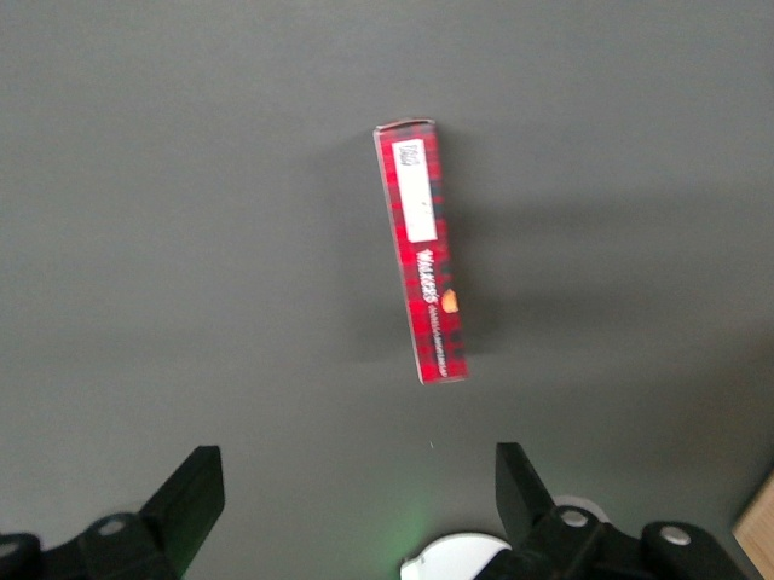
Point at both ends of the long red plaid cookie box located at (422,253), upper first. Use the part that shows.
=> (401,120) and (442,382)
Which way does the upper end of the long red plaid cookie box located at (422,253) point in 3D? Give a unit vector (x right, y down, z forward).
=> [-0.18, -0.89, -0.42]
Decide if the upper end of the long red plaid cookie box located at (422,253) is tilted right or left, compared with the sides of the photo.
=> Left.
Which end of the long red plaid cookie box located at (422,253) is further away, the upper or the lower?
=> The lower end.
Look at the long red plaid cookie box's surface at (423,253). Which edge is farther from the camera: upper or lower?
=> The lower edge.
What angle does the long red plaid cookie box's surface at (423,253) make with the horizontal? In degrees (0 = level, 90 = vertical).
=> 4°.
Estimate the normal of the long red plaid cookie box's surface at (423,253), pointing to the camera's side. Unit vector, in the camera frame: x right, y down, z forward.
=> [-0.02, 0.42, -0.91]
